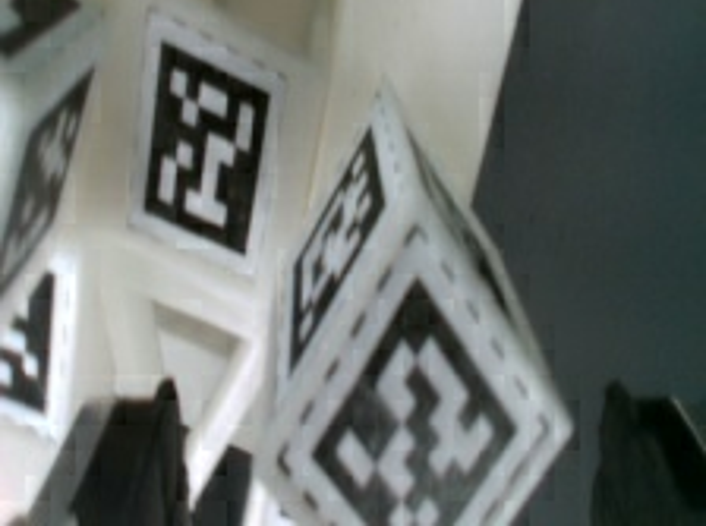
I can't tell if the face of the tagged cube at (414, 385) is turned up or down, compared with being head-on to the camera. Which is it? down
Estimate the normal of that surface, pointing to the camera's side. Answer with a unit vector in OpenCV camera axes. (0.06, 0.44, -0.89)
